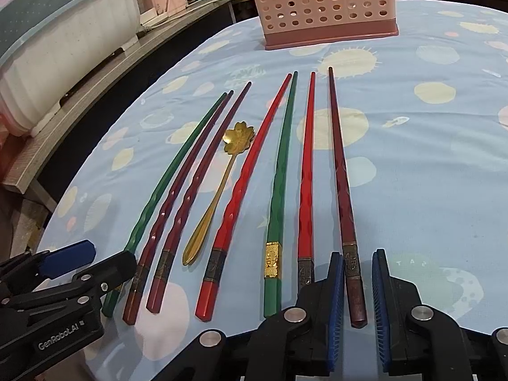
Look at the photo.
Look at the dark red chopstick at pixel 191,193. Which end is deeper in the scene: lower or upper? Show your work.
Ends: lower 151,312; upper 250,82
Axis, upper to lower (right, down, forward): [-0.23, 0.77, -0.60]
Result: upper
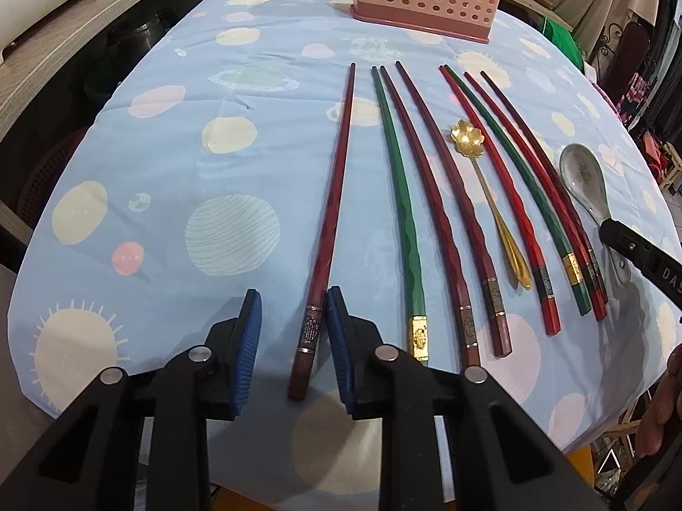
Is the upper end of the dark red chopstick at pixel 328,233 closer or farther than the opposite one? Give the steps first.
Ends: upper 352,63; lower 295,401
Axis, lower to upper (right, down, forward): [0.13, -0.89, 0.43]
Result: farther
